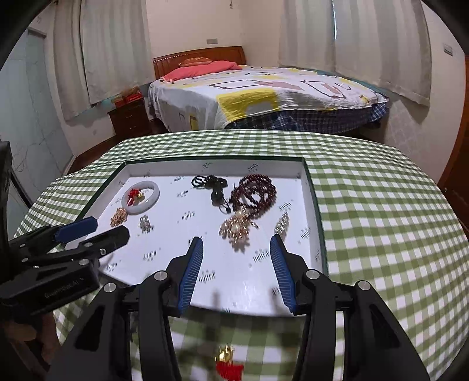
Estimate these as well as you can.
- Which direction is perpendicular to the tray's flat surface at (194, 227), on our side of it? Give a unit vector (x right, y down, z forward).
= [-0.10, -0.74, -0.66]
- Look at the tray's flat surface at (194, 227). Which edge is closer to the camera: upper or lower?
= lower
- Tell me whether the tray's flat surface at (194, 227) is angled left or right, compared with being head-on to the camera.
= left
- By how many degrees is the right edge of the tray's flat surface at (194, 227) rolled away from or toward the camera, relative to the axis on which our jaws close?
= 6 deg toward
